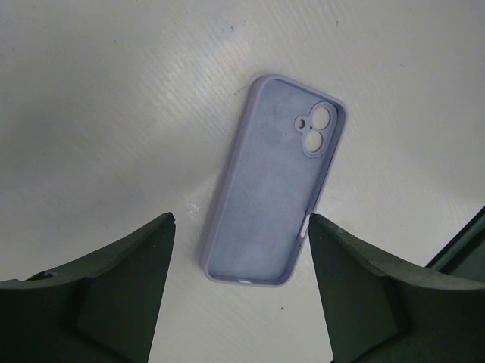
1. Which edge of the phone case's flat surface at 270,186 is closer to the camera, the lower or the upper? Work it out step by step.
Normal (right, down, forward): (0.34, 0.26, -0.90)
Result: the upper edge
